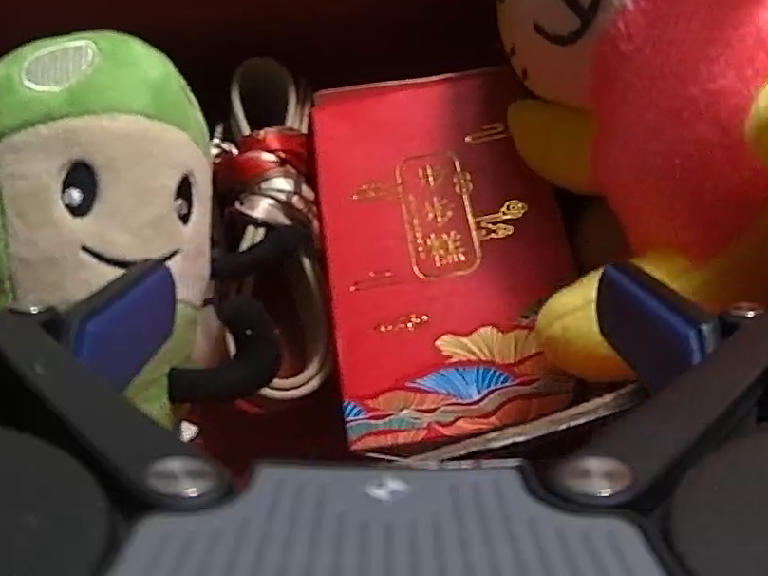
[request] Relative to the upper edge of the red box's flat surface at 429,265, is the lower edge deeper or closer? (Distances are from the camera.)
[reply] Closer.
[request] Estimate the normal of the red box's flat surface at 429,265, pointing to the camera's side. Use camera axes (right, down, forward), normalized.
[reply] [-0.10, -0.33, -0.94]
